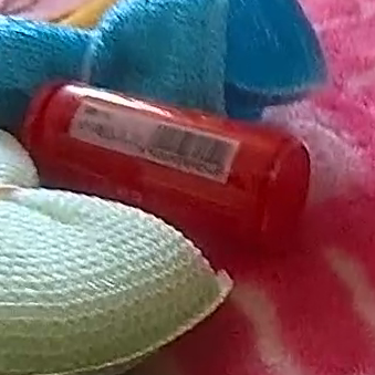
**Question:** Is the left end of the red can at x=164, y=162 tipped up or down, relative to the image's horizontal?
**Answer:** Up

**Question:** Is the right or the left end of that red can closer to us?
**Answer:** The right end

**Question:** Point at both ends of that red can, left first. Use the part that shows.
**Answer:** x=25, y=119 and x=304, y=208

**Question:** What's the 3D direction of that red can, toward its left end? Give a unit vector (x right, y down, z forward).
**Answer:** [-0.83, -0.28, 0.47]

